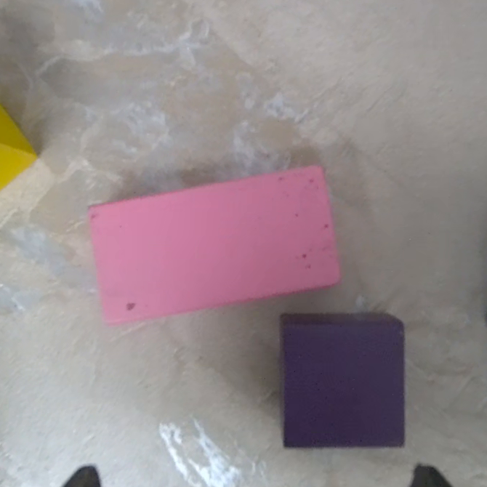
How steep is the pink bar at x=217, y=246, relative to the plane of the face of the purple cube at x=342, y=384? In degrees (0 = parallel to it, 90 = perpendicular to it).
0°

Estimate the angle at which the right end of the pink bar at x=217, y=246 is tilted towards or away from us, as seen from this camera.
5° towards

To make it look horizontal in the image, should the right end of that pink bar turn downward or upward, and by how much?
Turn it 11° down

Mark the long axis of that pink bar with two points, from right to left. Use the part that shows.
x=333, y=224 and x=95, y=268

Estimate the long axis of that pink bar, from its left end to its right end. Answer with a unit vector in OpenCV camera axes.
[0.98, -0.17, -0.02]

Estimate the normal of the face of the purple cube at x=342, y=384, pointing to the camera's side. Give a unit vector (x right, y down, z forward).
[-0.02, 0.02, -1.00]

